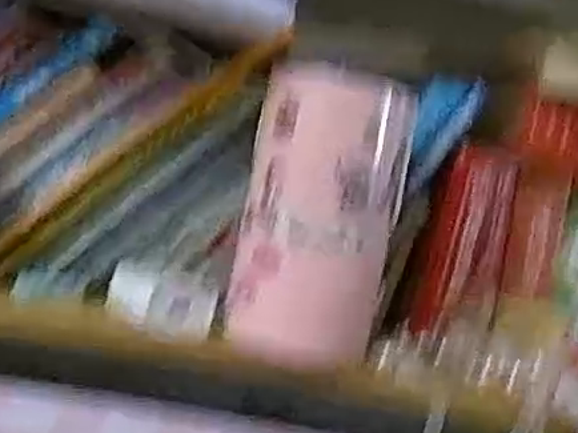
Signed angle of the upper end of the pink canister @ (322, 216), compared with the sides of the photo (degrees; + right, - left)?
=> 10
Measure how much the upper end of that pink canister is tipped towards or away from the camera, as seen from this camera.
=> Towards the camera by 4°
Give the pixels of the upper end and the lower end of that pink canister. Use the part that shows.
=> (347, 68) and (295, 365)
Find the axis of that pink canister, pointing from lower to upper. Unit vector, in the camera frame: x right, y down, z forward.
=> x=0.18, y=-0.98, z=-0.07
